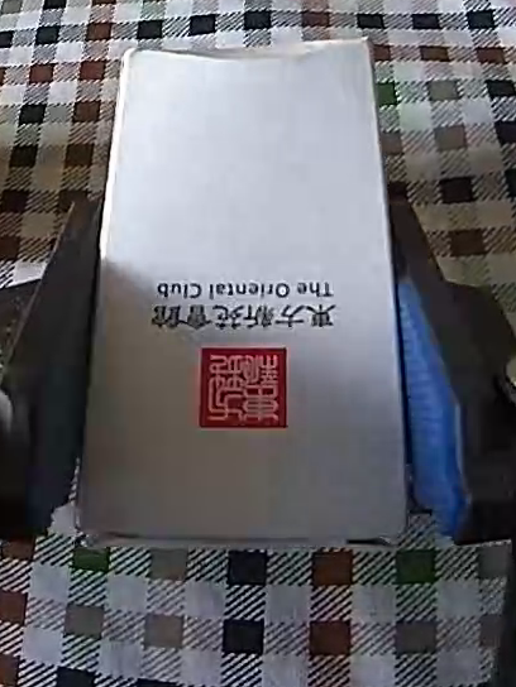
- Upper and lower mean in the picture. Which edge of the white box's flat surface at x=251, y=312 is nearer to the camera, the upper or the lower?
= the lower edge
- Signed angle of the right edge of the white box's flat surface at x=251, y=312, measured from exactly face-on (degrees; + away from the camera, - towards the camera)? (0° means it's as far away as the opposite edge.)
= -3
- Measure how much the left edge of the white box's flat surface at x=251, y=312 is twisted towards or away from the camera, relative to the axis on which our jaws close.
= 4° away from the camera
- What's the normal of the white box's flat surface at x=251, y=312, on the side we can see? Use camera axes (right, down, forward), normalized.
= (-0.04, -0.25, -0.97)
